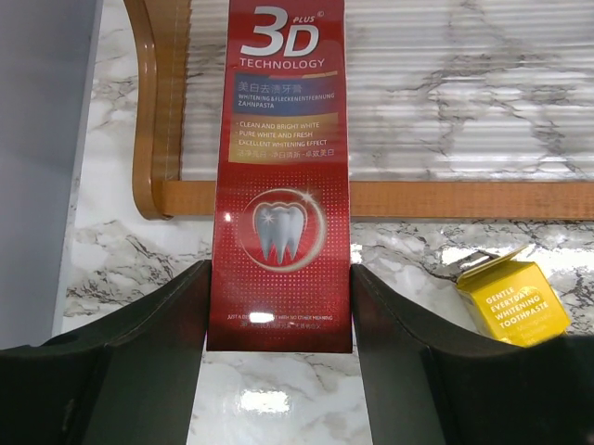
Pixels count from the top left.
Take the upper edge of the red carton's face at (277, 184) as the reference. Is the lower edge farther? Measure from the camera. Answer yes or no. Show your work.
Normal (right, down, forward): x=-0.01, y=-0.25, z=-0.97
Result: no
